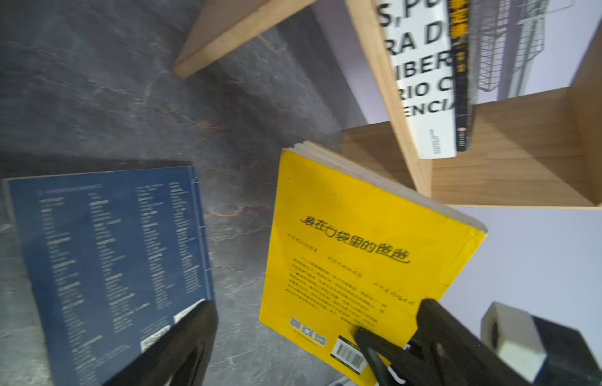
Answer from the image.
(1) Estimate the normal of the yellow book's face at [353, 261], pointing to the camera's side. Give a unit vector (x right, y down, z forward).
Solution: [-0.42, 0.41, -0.81]
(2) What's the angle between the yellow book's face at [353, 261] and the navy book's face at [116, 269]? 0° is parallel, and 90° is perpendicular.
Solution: 83 degrees
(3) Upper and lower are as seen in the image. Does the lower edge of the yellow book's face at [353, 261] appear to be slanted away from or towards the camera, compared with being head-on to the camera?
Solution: away
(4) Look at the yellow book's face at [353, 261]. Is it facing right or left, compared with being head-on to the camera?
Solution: left
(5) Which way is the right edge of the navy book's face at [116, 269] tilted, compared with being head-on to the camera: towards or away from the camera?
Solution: away
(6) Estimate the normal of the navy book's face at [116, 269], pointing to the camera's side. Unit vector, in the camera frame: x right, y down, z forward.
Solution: [0.82, 0.00, -0.57]
